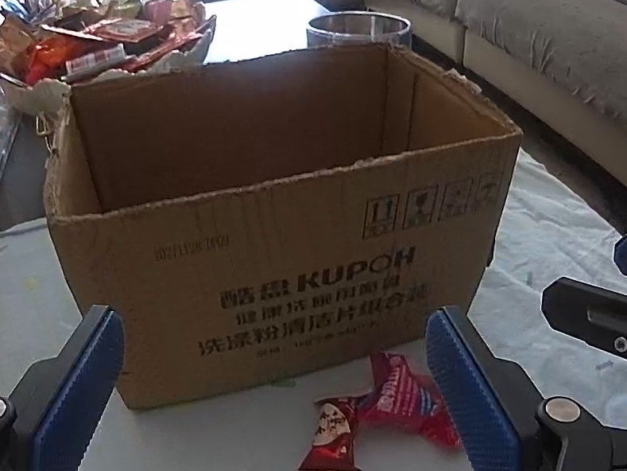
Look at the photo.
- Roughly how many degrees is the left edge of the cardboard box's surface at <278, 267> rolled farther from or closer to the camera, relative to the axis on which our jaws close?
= closer by 15 degrees
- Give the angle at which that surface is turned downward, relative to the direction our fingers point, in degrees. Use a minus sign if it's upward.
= 19
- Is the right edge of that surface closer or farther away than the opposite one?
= farther away
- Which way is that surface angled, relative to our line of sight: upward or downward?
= down
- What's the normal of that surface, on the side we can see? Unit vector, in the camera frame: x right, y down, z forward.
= x=0.33, y=0.63, z=-0.70
